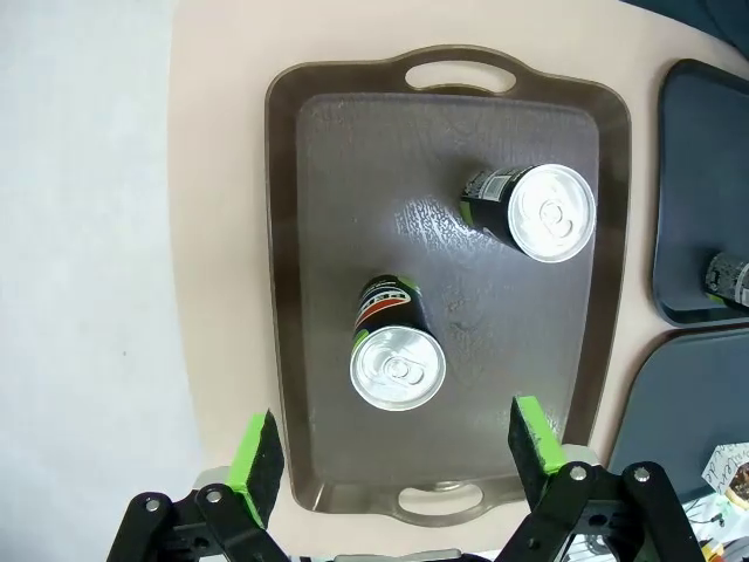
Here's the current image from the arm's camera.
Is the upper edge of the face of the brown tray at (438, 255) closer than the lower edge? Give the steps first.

Normal (right, down, forward): [0.03, 0.26, -0.97]
Result: Yes.

